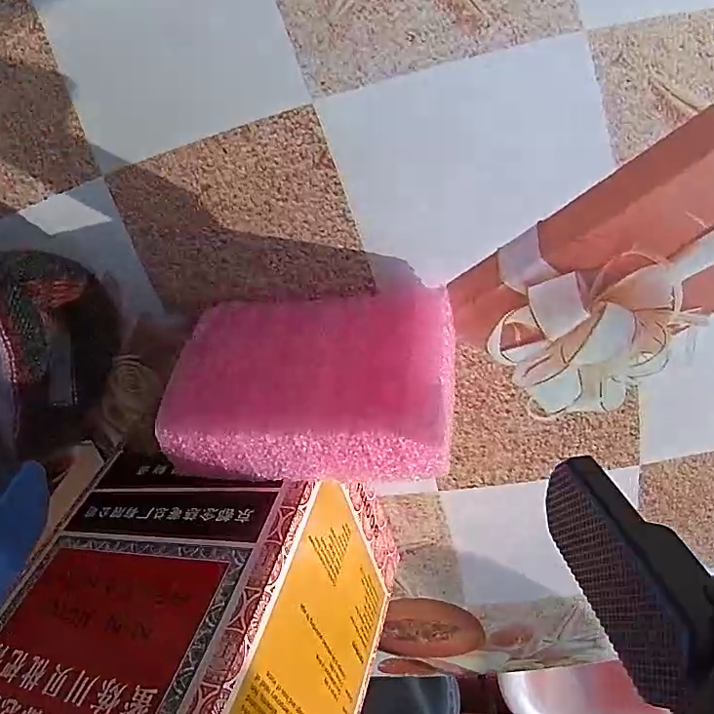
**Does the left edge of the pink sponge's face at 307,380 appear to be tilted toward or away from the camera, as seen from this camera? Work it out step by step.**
Normal (right, down, forward): (-0.21, -0.63, -0.75)
Result: Away from the camera

